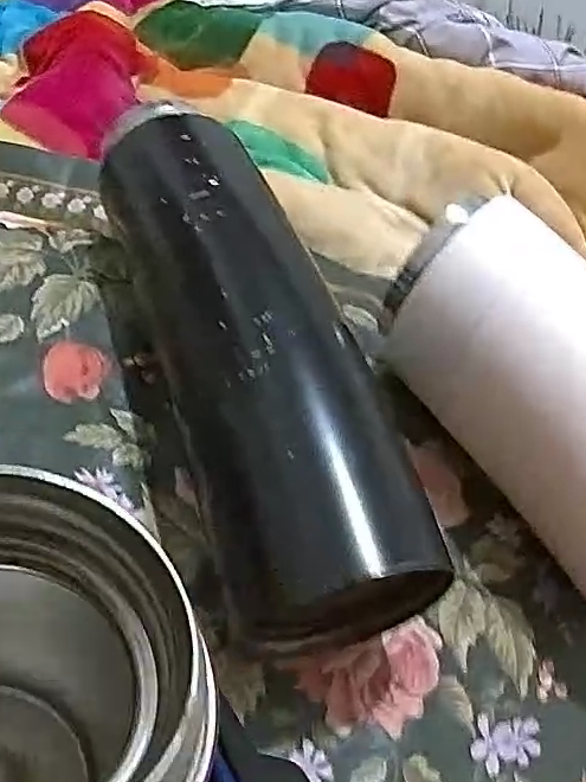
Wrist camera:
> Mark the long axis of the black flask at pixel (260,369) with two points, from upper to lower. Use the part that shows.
(138,108) and (352,642)
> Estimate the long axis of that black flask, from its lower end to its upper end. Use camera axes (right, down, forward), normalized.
(-0.32, -0.78, 0.54)
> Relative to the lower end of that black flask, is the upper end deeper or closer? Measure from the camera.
Deeper
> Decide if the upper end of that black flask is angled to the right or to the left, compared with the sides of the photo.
Left
